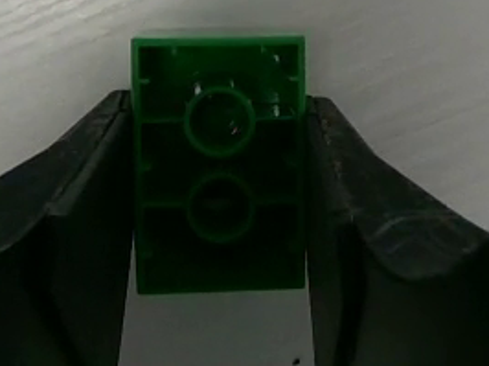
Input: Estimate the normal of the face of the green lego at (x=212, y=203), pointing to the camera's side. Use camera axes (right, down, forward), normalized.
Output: [0.04, 0.20, -0.98]
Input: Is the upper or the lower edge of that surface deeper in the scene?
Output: lower
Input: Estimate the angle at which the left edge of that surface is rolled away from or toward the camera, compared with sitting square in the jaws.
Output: toward by 3 degrees
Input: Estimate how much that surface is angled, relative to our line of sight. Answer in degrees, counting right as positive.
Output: 0
